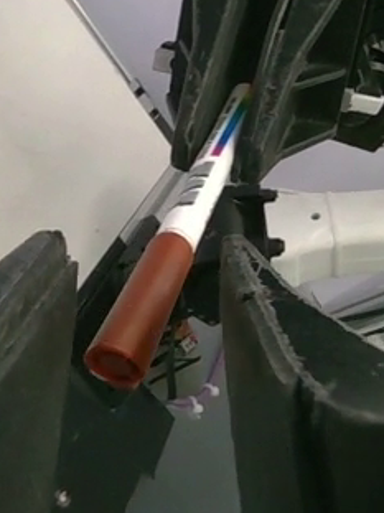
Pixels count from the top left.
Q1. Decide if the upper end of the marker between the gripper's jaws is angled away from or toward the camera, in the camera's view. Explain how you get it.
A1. Ends: upper (250, 86); lower (107, 383)
Axis, lower to upper (right, down, forward): x=0.25, y=-0.57, z=0.78
Result: away from the camera

